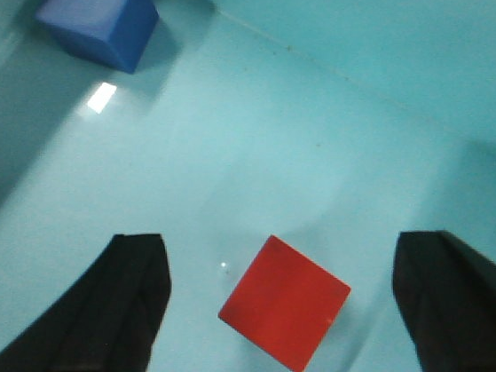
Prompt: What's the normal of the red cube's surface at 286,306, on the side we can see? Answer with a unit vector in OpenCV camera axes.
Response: x=-0.04, y=-0.21, z=-0.98

